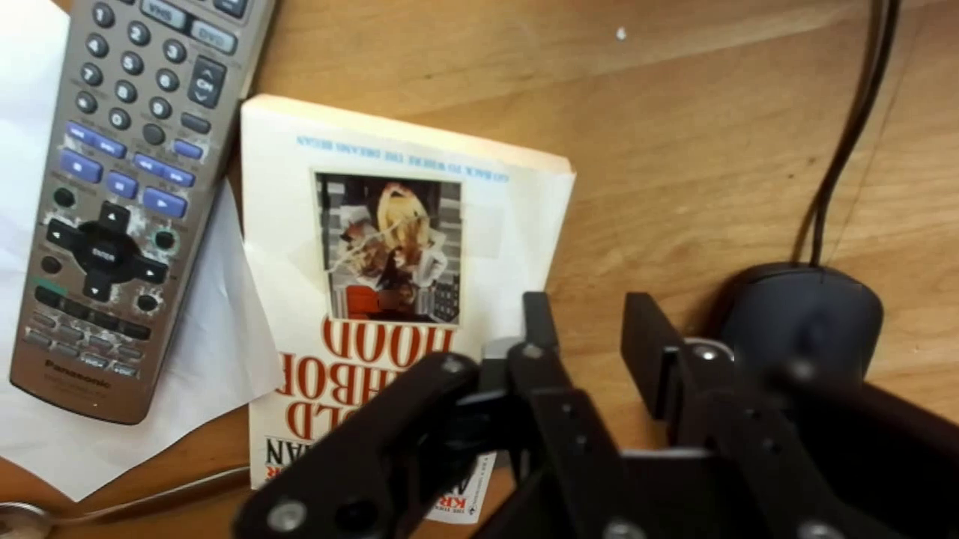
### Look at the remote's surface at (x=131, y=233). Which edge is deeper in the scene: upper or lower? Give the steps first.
Normal (right, down, forward): [0.00, 0.44, -0.90]
Result: Lower.

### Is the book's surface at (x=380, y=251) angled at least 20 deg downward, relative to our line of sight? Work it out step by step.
Normal (right, down, forward): [-0.03, 0.50, -0.87]
Result: Yes.

